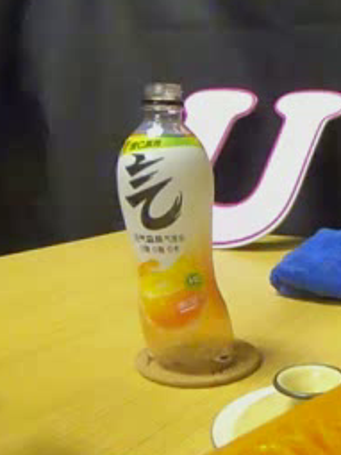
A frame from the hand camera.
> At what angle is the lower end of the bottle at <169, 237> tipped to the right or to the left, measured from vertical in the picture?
8 degrees right.
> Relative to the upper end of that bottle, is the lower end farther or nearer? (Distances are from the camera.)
Farther.
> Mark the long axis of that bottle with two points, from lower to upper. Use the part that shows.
<203, 387> and <159, 84>
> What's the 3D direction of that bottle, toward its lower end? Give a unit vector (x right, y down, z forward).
x=0.10, y=0.98, z=0.18
